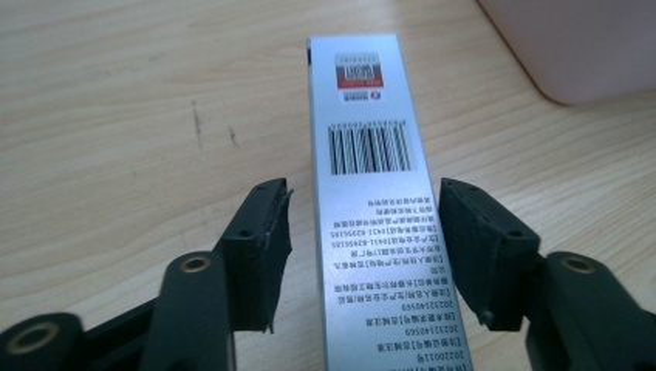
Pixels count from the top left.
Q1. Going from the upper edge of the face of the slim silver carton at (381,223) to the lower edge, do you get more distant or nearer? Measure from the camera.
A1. nearer

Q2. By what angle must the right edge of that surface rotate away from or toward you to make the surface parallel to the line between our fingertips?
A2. 0 degrees

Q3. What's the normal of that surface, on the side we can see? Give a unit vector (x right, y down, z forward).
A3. (0.00, -0.43, -0.90)

